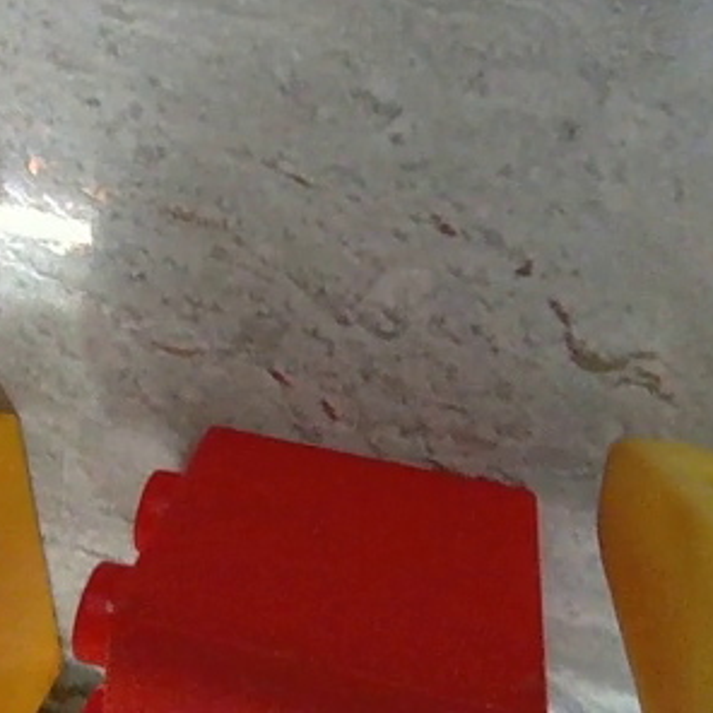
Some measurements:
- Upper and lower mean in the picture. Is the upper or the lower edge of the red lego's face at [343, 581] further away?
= The upper edge.
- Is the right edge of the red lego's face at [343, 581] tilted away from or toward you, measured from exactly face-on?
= Away from me.
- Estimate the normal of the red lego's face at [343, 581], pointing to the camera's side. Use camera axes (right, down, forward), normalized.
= x=0.12, y=-0.86, z=-0.50
